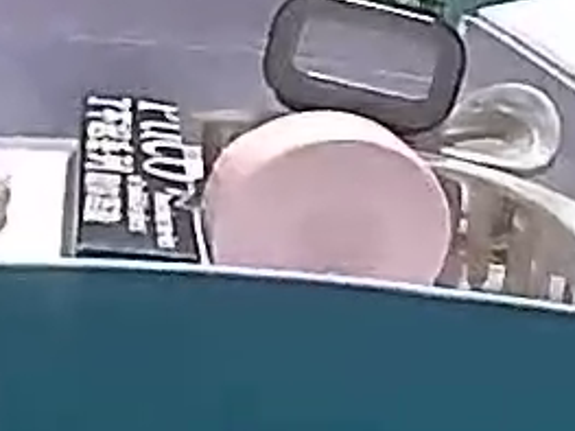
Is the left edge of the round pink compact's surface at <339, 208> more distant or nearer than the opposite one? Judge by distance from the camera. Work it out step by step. Normal (right, down, forward): [0.26, 0.32, -0.91]
Result: nearer
